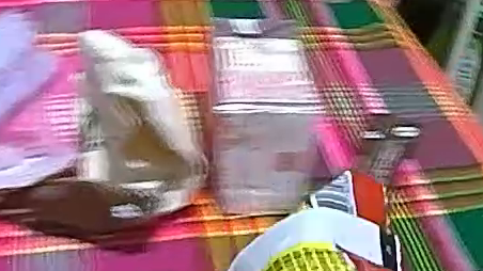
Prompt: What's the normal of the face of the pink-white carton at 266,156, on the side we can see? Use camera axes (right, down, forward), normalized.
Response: [0.10, 0.58, -0.81]

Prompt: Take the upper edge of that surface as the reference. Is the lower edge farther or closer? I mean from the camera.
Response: Farther

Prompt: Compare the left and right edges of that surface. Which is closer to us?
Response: The left edge

